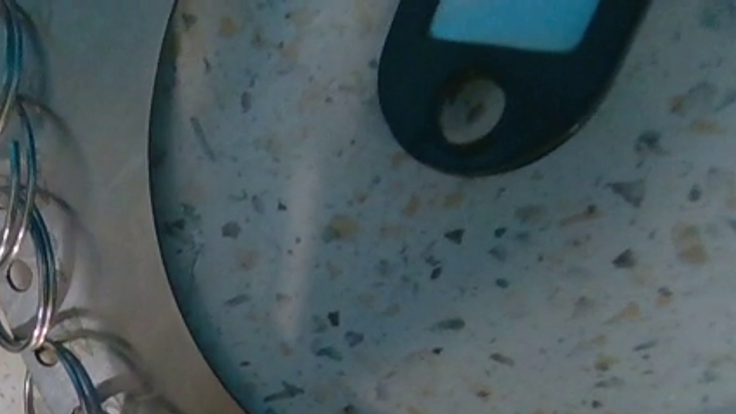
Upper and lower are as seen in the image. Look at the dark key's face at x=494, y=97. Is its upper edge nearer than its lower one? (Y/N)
N
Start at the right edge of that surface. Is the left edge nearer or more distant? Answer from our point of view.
more distant
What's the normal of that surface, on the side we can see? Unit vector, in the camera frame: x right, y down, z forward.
x=-0.32, y=-0.13, z=-0.94
